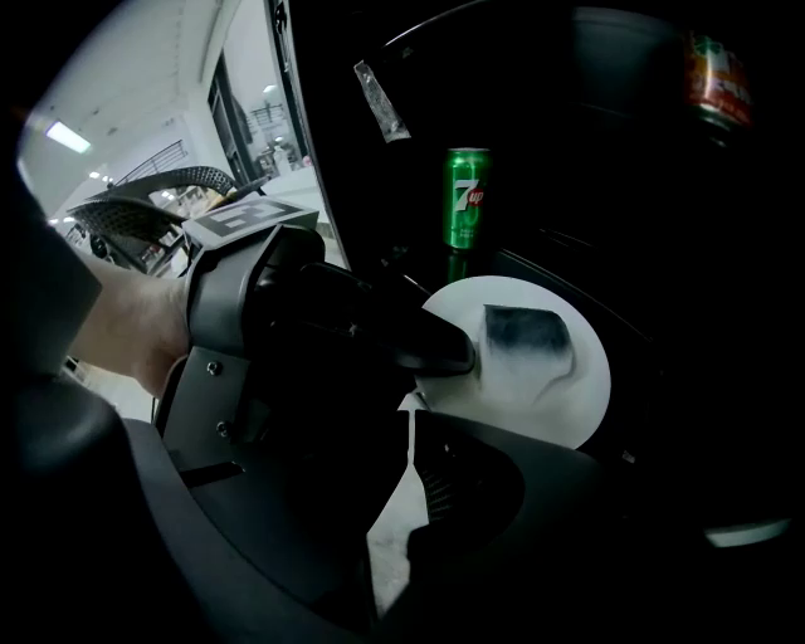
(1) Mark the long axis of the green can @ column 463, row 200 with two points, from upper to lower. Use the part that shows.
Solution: column 468, row 147 and column 458, row 249
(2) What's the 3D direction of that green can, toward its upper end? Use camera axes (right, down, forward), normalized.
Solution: [-0.08, -0.63, -0.77]
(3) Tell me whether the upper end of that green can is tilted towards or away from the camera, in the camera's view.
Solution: towards
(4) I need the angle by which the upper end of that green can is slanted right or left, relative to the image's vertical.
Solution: 6 degrees right
